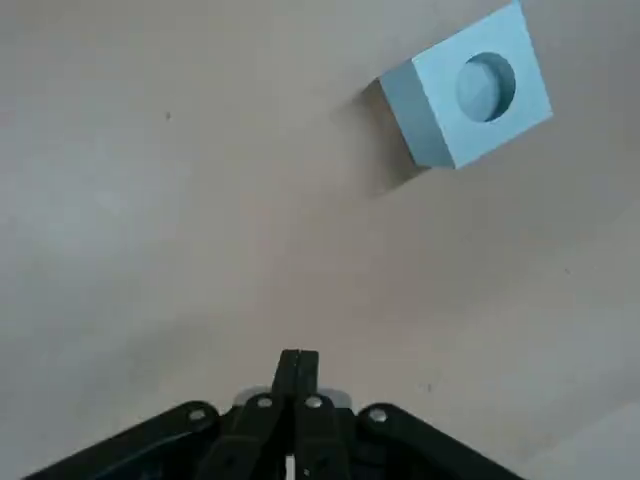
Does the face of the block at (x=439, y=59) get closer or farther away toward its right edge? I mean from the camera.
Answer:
Farther away.
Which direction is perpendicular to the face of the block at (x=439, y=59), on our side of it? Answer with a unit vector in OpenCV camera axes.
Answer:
[0.13, 0.25, -0.96]
